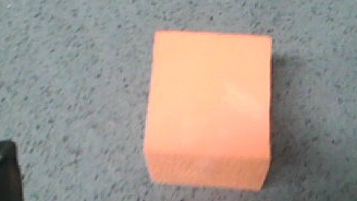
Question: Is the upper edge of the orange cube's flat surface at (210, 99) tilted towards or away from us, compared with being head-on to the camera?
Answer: away

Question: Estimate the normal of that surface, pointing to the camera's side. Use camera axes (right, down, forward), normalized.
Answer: (-0.03, -0.38, -0.93)

